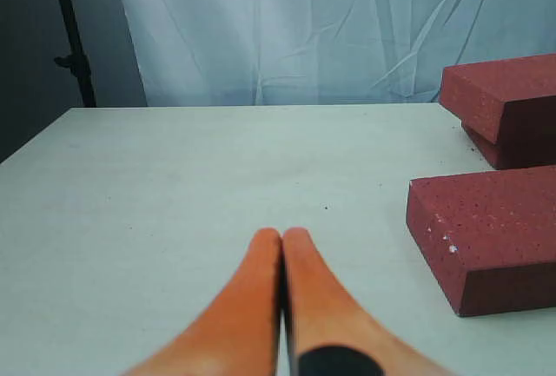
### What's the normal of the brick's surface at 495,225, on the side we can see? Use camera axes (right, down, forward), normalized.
x=-0.05, y=-0.84, z=-0.55

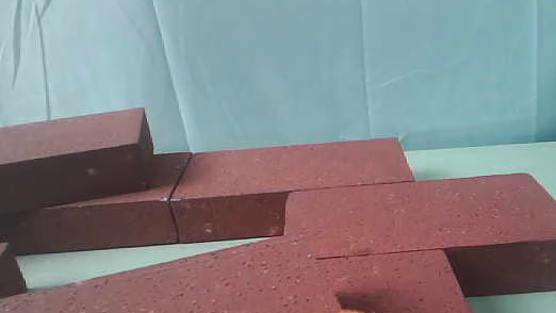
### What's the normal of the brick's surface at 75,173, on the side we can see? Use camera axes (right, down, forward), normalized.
x=0.20, y=0.37, z=-0.91

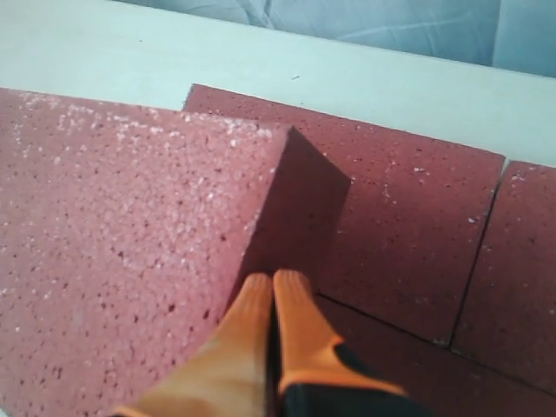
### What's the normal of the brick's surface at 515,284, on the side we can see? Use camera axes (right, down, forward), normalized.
x=-0.36, y=-0.18, z=-0.92

